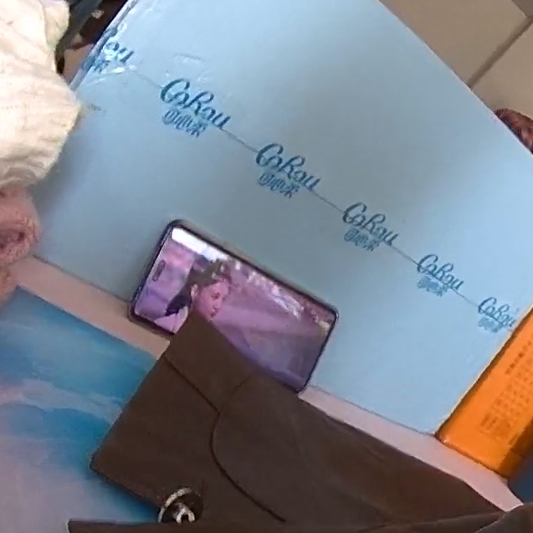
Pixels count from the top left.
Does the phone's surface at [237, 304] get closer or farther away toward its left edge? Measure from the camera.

Closer

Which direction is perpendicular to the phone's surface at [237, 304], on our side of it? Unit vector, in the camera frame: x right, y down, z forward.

(0.38, 0.07, -0.92)

